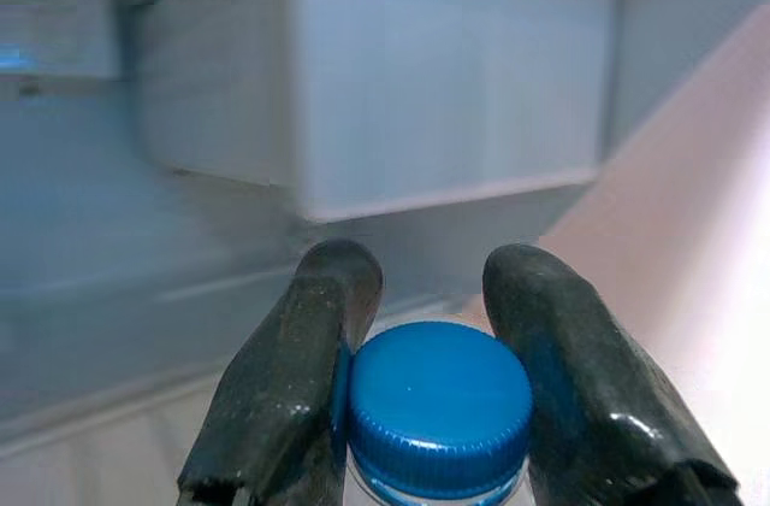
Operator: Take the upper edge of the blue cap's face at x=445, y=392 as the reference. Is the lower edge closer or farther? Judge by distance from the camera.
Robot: Closer.
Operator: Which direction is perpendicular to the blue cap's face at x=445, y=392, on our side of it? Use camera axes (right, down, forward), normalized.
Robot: (-0.02, -0.85, -0.52)
